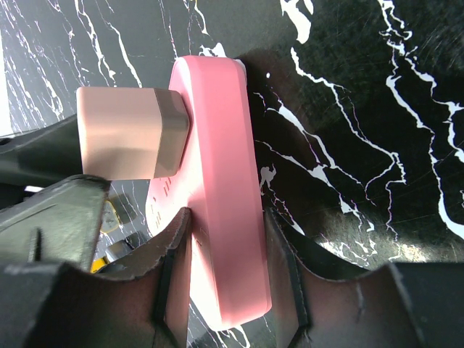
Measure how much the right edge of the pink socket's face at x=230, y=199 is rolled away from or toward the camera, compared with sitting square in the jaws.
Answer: away from the camera by 15°
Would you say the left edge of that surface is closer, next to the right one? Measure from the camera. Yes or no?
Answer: yes
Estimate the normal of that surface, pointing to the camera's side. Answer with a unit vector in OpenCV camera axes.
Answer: (0.24, -0.02, -0.97)
